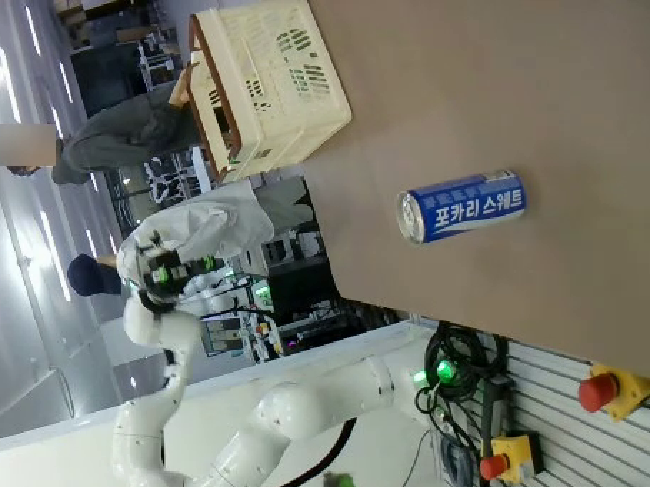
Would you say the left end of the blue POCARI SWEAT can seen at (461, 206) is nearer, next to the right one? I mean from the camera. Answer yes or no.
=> Yes
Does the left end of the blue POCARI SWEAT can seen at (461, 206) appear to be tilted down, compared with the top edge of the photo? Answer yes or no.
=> Yes
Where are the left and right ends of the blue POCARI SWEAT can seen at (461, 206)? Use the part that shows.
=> (398, 224) and (524, 189)
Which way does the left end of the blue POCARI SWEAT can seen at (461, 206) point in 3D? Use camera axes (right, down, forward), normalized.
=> [-0.91, 0.29, -0.29]
